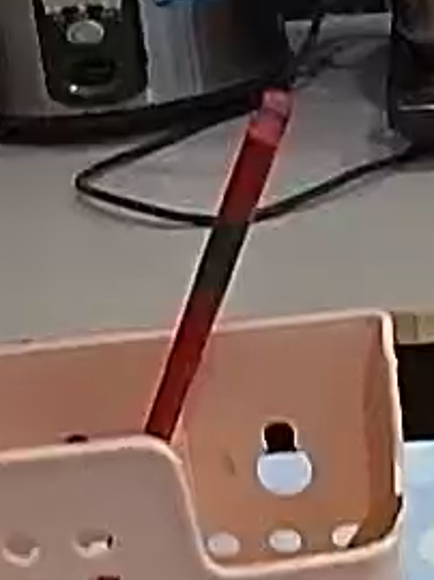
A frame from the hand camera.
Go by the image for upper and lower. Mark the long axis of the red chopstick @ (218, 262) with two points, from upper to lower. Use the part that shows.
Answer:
(281, 87) and (156, 438)
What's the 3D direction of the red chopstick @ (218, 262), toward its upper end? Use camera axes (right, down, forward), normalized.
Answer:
[0.31, -0.87, -0.39]
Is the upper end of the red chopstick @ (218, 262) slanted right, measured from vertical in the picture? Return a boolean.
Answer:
true
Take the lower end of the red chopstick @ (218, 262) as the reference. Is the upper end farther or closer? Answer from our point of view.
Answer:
closer
